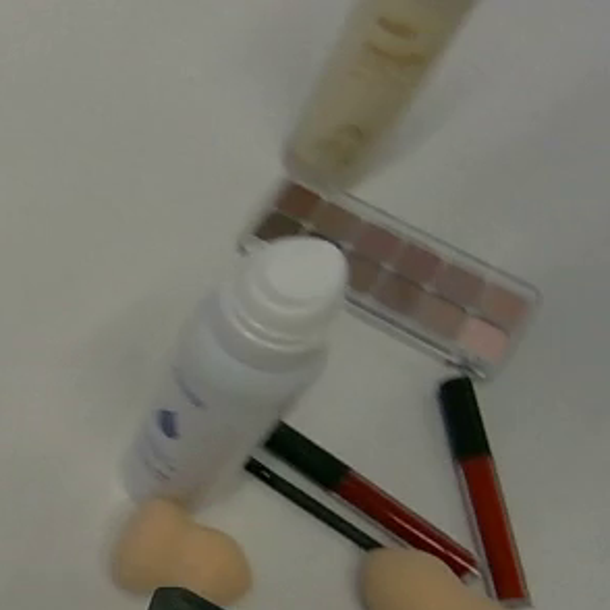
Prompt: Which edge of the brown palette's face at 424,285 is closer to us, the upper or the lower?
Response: The lower edge

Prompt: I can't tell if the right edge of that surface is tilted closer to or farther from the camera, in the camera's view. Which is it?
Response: Farther from the camera

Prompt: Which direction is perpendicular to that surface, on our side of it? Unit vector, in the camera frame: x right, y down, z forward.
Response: [0.34, -0.51, -0.79]

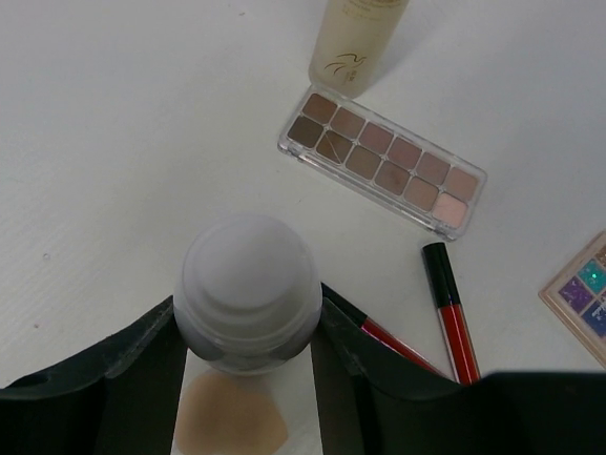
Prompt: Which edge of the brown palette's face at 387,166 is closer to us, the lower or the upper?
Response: The lower edge

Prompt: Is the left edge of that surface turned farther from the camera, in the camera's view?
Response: No

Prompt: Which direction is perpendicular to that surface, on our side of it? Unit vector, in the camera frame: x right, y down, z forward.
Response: [0.18, -0.32, -0.93]

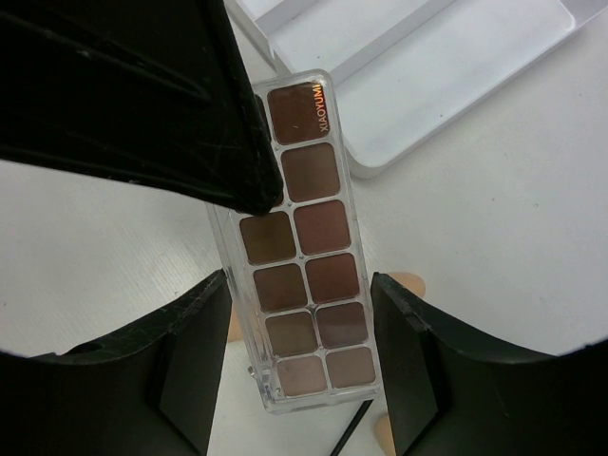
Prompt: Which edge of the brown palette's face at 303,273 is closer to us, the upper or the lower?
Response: The upper edge

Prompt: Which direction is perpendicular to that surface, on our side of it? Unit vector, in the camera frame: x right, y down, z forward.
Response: [0.01, 0.22, -0.97]

